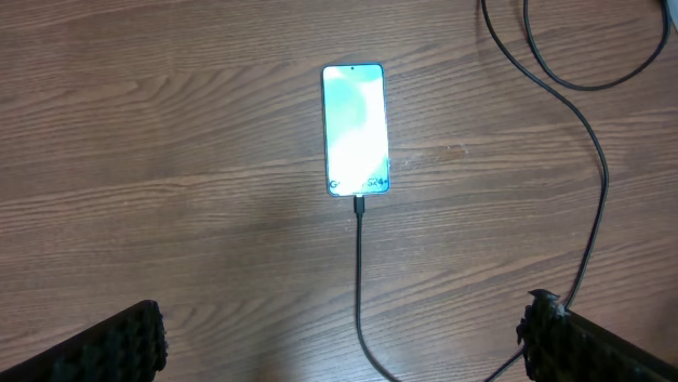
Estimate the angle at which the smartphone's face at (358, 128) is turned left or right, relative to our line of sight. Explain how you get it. Normal (right, down, forward): (0.04, 0.01, -1.00)
Result: right by 6°
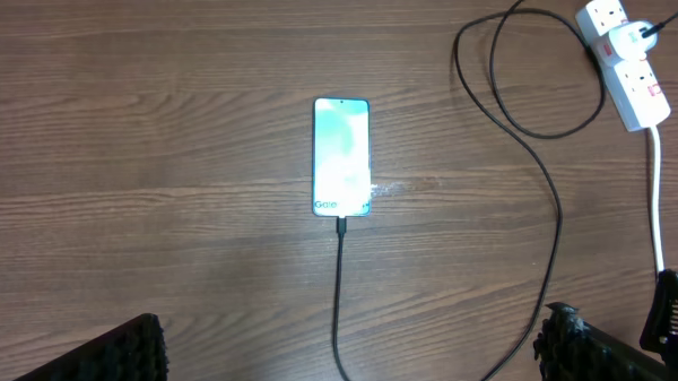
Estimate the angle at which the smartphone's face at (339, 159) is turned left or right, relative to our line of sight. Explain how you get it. Normal (right, down, forward): (0.11, -0.14, -0.98)
Result: right by 7°
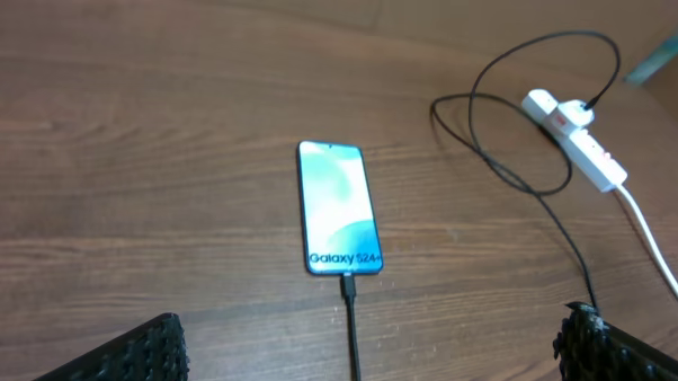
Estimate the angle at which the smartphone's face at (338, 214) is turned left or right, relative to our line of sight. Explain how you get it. Normal (right, down, forward): (0.27, -0.57, -0.77)
Result: right by 18°
